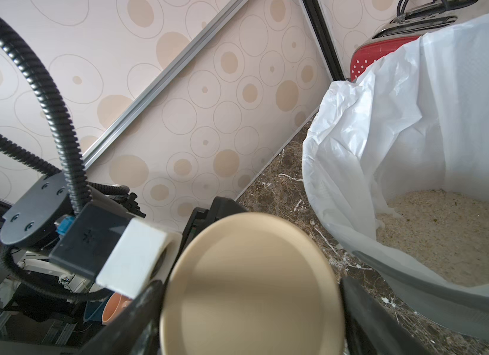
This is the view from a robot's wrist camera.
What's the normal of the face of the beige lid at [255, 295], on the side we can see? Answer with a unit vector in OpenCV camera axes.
[-0.11, -0.35, -0.93]
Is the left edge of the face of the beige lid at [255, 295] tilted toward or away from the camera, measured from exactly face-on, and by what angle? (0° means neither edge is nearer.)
away from the camera by 3 deg
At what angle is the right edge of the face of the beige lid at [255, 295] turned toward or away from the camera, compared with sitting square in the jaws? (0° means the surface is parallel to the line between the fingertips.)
toward the camera by 4 deg
